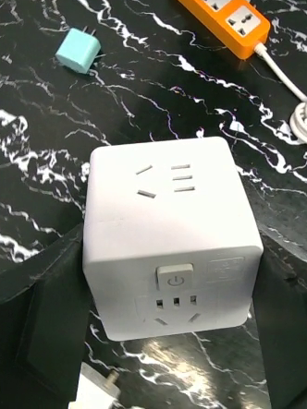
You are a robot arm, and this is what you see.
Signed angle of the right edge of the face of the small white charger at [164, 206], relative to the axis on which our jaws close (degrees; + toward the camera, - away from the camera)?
2

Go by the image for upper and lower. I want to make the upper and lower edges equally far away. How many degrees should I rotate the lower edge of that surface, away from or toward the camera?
turn it away from the camera by 42°

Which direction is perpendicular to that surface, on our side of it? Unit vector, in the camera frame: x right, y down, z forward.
[-0.07, -0.68, -0.73]

